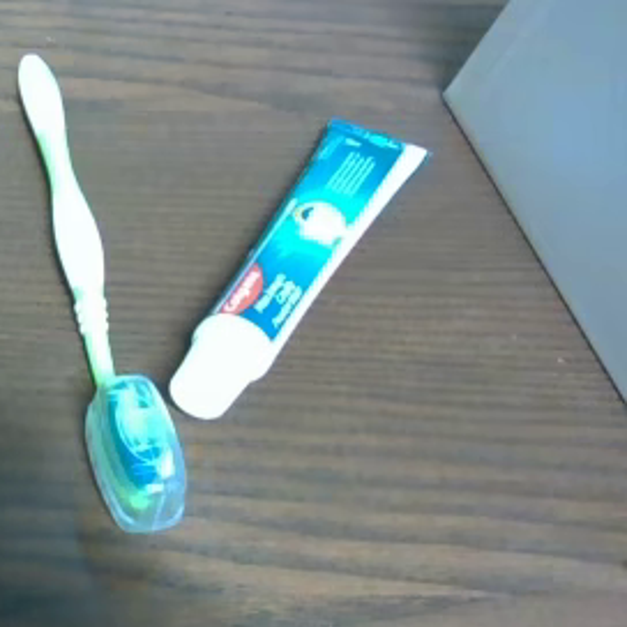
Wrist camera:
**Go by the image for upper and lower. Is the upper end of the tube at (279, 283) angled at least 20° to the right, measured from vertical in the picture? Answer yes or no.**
yes

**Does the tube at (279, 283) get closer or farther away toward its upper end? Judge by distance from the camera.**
farther away

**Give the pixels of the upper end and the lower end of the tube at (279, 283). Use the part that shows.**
(385, 131) and (188, 413)

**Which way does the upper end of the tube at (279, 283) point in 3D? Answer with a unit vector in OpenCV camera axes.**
[0.33, -0.59, 0.73]

